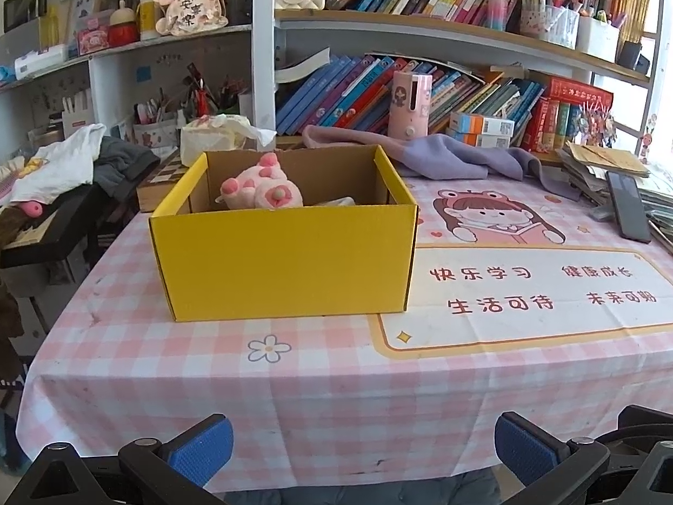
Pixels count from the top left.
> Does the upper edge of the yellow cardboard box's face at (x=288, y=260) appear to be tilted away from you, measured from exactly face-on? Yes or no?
No
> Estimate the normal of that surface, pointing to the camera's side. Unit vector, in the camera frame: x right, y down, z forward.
x=0.07, y=0.50, z=-0.86
